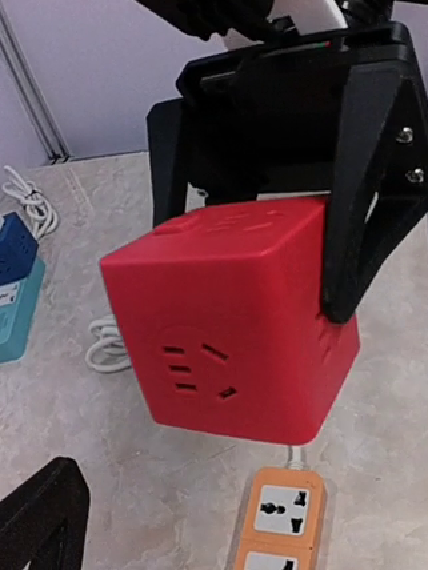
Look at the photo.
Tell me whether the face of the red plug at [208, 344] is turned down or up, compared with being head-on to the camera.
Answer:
down
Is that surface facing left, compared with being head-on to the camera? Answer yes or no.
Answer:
yes
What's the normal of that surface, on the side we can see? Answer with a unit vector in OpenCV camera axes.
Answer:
(-0.48, 0.42, -0.78)
